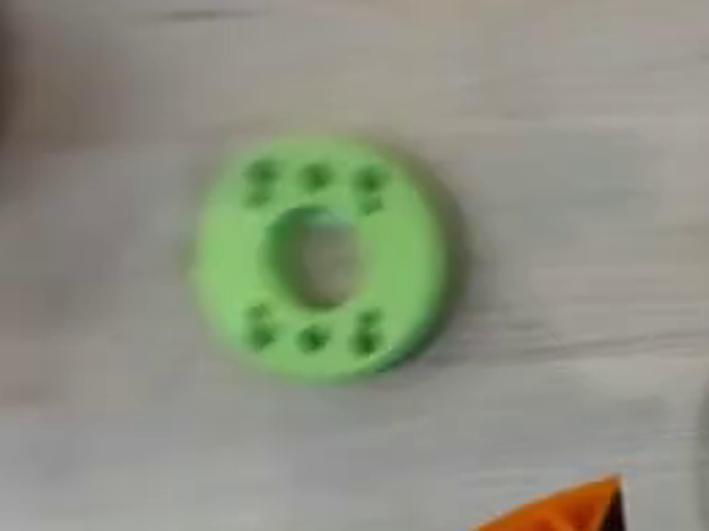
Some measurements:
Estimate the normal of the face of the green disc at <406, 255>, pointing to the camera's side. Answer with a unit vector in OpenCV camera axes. [-0.44, -0.02, -0.90]
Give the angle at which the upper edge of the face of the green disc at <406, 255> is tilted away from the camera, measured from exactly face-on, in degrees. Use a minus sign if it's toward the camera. 2
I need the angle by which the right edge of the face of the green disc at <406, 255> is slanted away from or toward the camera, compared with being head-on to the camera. toward the camera by 23°
